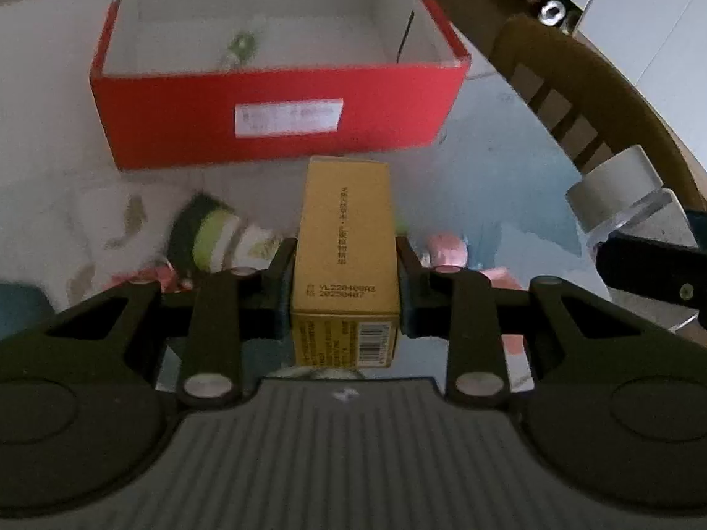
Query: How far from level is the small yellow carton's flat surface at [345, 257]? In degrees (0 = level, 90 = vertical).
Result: 15°
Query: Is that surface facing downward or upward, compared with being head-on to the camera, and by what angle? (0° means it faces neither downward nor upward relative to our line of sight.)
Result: up by 40°
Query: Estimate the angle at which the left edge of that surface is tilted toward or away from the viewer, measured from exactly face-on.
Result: toward by 2°
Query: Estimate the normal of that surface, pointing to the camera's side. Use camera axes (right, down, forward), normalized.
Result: [0.04, -0.62, -0.78]
